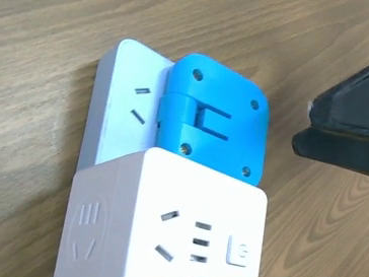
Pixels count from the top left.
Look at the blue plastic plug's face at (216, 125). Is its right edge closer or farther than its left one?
farther
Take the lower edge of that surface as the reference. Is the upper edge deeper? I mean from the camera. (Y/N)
Y
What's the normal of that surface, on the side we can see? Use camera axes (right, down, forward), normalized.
(0.49, -0.22, -0.84)
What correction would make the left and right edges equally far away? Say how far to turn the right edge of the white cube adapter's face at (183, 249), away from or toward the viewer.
turn it toward the viewer by 32°
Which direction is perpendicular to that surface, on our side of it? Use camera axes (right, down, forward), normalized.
(0.54, -0.21, -0.82)
